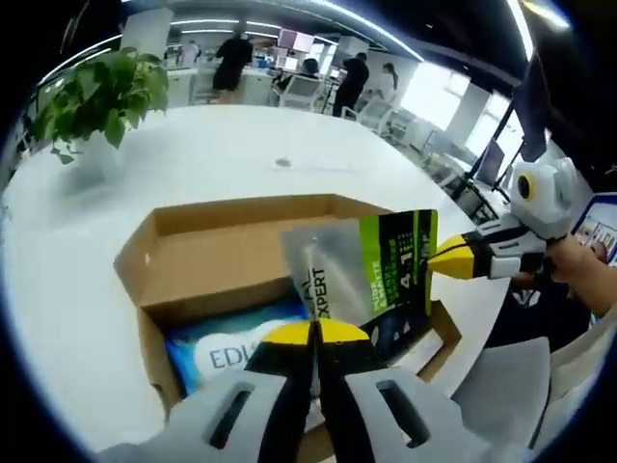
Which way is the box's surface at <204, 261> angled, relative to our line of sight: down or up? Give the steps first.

Normal (right, down, forward): [0.07, -0.94, -0.34]
Result: up

